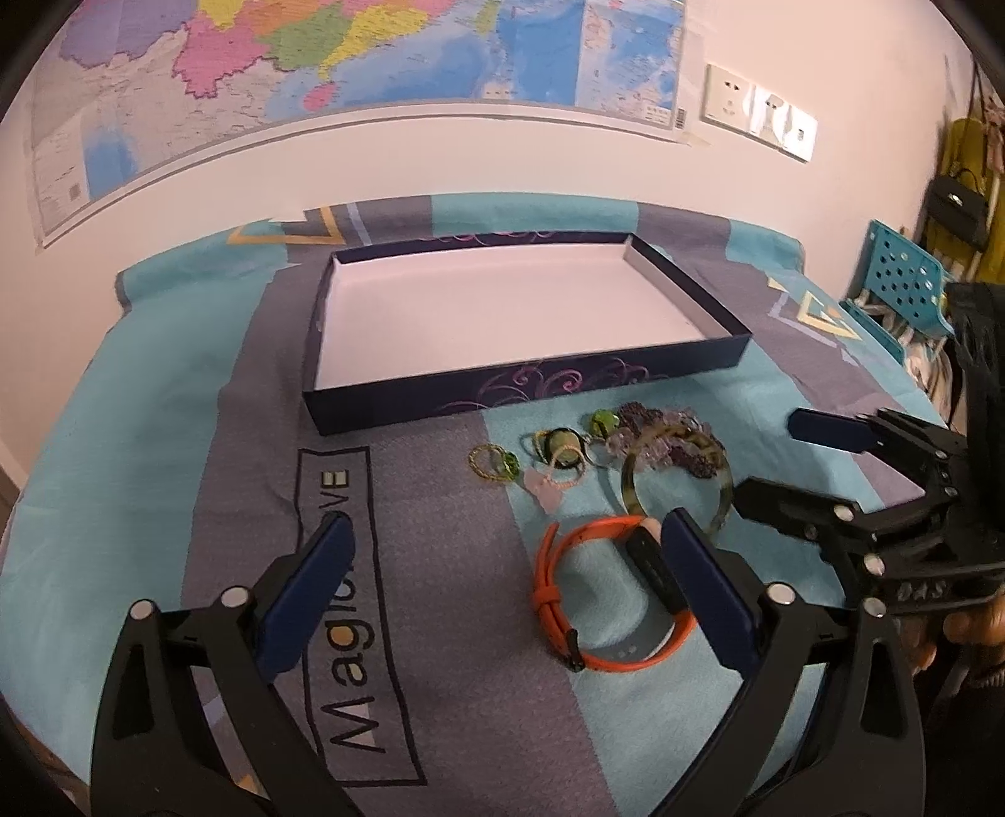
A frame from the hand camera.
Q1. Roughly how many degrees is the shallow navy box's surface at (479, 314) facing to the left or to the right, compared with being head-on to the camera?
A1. To the right by 3°

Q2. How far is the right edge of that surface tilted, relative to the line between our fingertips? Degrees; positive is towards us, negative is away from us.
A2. -3

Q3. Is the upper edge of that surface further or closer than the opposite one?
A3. Further

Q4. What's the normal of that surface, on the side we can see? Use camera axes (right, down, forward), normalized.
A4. x=0.06, y=-0.68, z=-0.73

